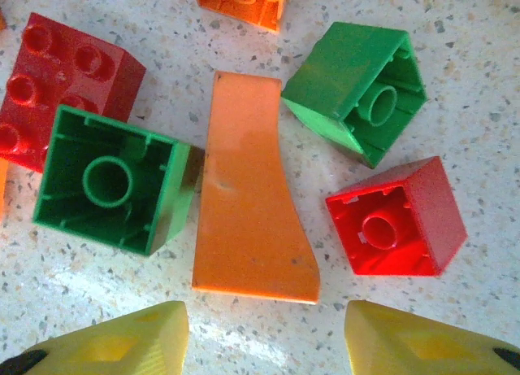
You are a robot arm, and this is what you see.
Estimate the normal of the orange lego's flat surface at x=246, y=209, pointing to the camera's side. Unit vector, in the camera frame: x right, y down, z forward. [0.04, 0.04, -1.00]
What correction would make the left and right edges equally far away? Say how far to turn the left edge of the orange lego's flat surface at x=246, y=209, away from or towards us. 0 degrees
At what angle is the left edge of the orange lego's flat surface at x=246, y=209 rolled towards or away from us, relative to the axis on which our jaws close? 3 degrees towards
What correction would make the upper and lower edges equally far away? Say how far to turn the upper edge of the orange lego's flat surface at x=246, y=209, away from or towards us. Turn it 6 degrees away from us
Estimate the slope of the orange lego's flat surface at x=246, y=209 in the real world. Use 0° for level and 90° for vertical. 3 degrees
